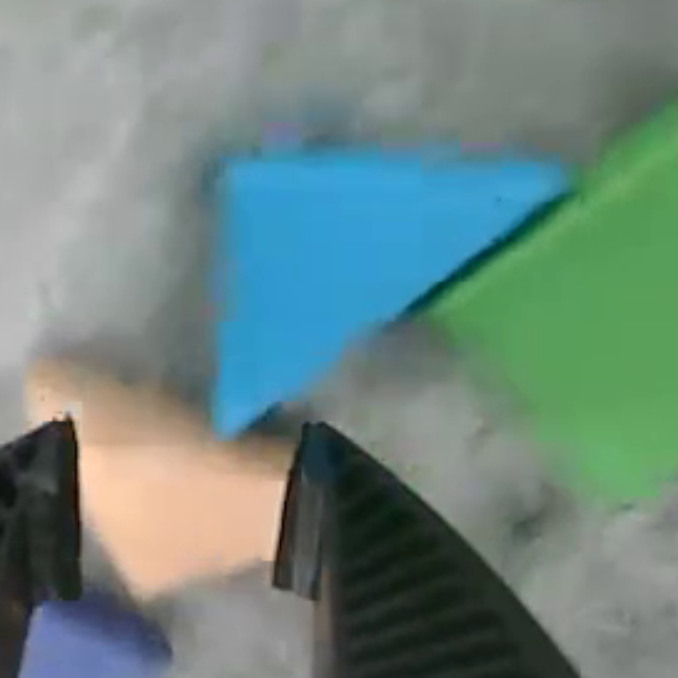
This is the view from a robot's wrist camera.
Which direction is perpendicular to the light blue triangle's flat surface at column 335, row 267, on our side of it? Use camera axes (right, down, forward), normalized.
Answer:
(0.09, 0.46, -0.89)
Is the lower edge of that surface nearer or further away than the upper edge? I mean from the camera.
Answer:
Further away.
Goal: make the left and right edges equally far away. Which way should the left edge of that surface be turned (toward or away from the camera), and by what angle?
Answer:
Turn it away from the camera by 5°.
